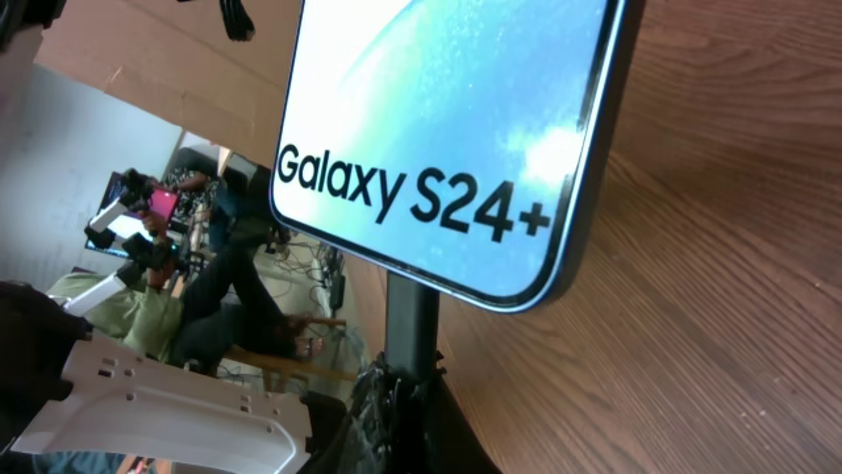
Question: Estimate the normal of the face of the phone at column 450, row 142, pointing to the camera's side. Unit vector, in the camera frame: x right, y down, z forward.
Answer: [-0.58, -0.08, -0.81]

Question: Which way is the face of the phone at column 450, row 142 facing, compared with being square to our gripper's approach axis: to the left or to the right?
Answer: to the left

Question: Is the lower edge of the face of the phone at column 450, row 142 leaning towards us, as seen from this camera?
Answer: yes

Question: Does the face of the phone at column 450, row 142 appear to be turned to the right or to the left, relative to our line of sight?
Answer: to the left

